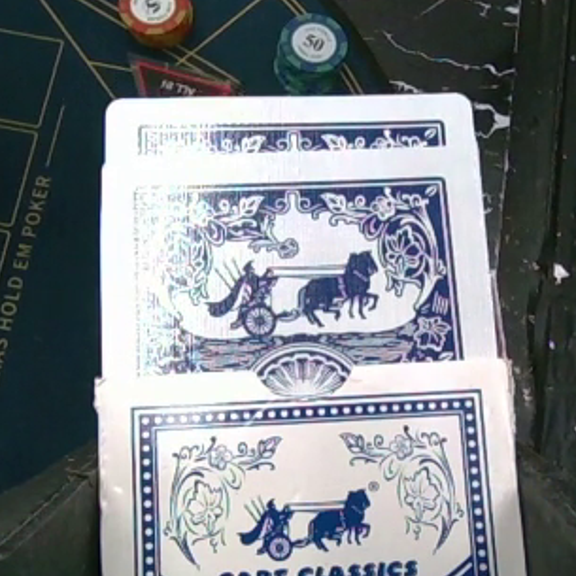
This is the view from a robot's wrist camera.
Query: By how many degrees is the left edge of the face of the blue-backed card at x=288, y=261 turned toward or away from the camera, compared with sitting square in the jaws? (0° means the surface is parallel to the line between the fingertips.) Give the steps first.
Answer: Normal (right, down, forward): [0.01, -0.32, -0.95]
Line between the fingertips: [1.00, 0.01, -0.04]
Result: Toward by 3°.
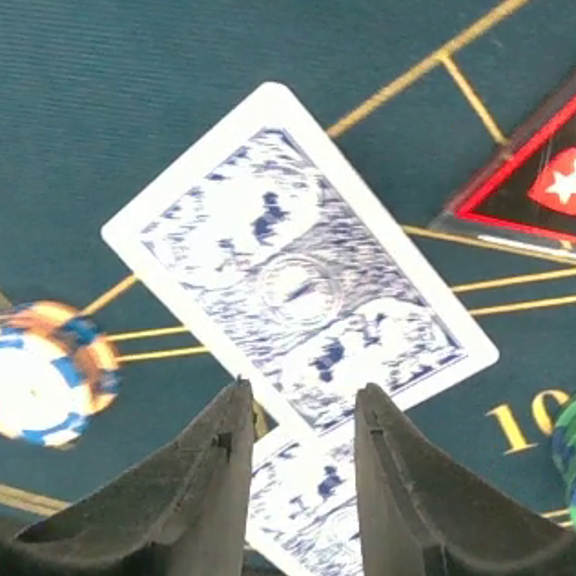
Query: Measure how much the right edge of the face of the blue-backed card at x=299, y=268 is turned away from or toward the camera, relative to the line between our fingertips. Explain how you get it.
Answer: Normal (right, down, forward): [-0.24, 0.46, -0.86]
Line between the fingertips: [1.00, 0.00, -0.03]
Result: Toward by 12°.
